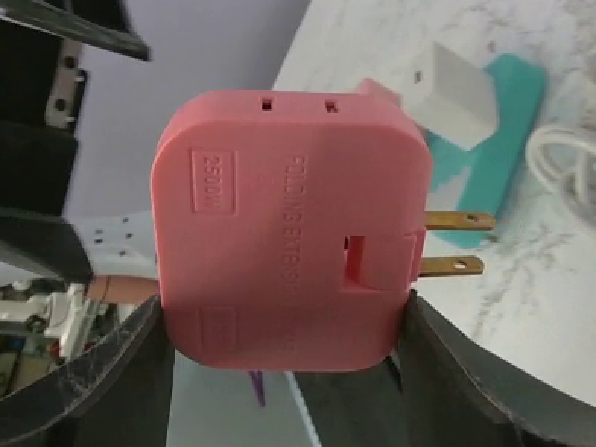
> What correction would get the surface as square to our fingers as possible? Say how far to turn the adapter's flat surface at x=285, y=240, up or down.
turn it down by 17°
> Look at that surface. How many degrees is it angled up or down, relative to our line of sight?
down by 34°
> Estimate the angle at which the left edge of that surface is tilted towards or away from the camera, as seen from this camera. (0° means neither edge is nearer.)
towards by 1°
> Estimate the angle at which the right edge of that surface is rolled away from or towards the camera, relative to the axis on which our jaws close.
away by 1°
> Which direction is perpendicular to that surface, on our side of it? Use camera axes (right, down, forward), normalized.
x=0.03, y=0.53, z=-0.85
